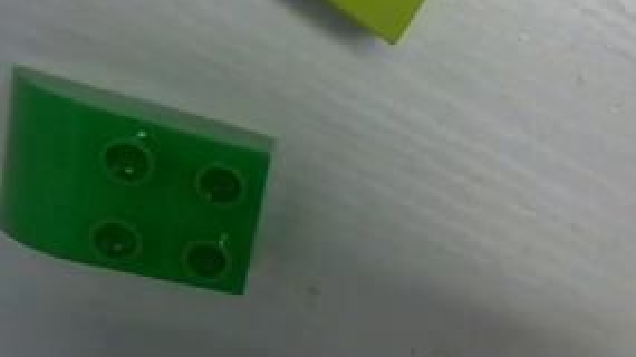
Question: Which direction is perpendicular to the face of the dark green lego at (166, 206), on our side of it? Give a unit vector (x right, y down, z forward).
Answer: (-0.01, 0.18, -0.98)

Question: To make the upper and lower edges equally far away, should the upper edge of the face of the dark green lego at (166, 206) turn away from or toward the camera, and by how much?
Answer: Turn it 12 degrees away from the camera.

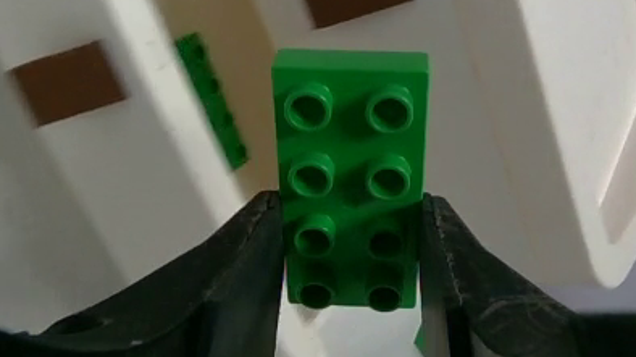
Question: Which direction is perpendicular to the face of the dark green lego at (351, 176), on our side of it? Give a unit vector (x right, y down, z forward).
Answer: (-0.07, 0.51, -0.86)

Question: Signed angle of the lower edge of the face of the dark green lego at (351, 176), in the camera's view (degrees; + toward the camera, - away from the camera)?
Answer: -31

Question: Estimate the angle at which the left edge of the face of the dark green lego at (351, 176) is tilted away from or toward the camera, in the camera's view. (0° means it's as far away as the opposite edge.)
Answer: 1 degree away from the camera.

